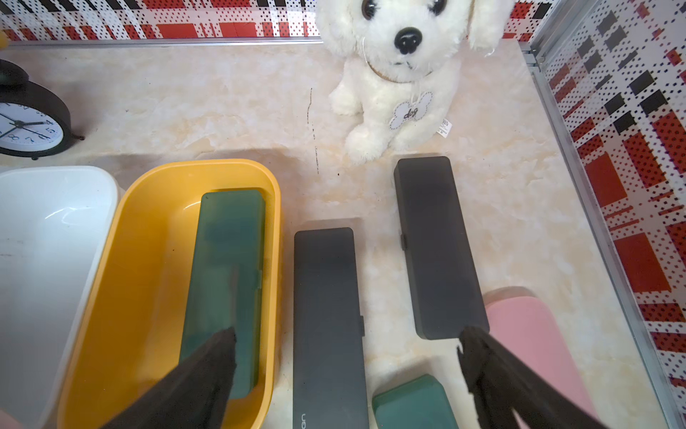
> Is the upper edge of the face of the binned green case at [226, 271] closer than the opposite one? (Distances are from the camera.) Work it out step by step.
Normal (right, down, forward): x=0.01, y=-0.35, z=-0.93
Result: no
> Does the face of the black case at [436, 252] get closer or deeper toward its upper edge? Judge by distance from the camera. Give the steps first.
Normal (right, down, forward): x=-0.02, y=-0.37, z=-0.93
Result: deeper
